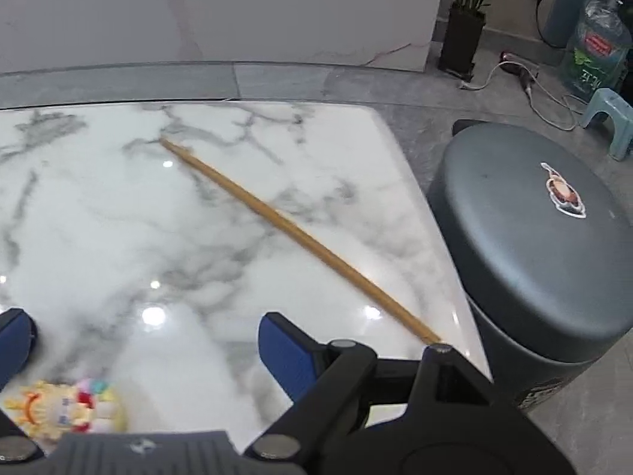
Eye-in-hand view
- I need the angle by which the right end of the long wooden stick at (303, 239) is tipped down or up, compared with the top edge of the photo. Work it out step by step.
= Ends: right (440, 344); left (160, 138)
Result: 36° down
